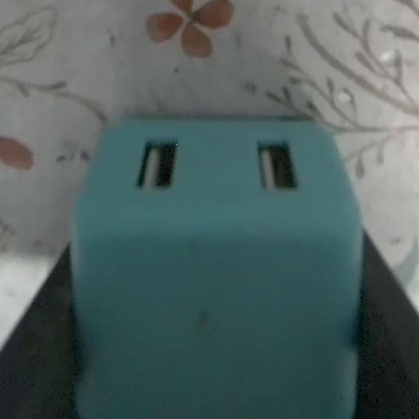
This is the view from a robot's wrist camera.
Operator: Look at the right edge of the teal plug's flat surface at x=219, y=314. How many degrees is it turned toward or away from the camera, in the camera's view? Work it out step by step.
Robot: Normal (right, down, forward): (-0.01, 0.54, -0.84)
Result: 0 deg
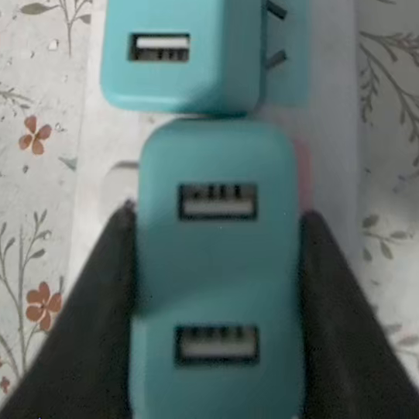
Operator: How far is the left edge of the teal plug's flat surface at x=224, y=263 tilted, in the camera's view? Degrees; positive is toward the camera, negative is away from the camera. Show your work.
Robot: Normal (right, down, forward): (-0.06, 0.13, -0.99)
Result: -2
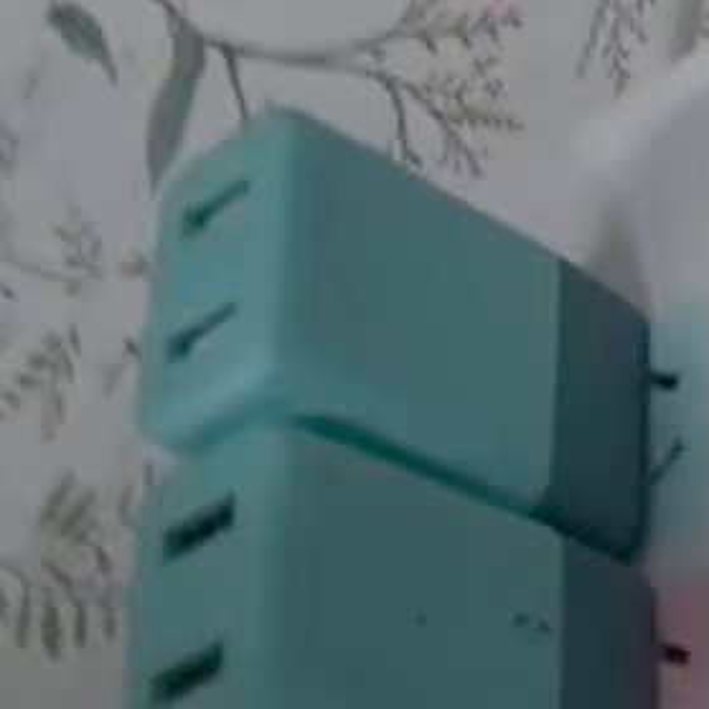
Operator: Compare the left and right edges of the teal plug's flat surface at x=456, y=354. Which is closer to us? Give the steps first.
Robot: Normal (right, down, forward): (0.57, -0.42, -0.71)
Result: the left edge
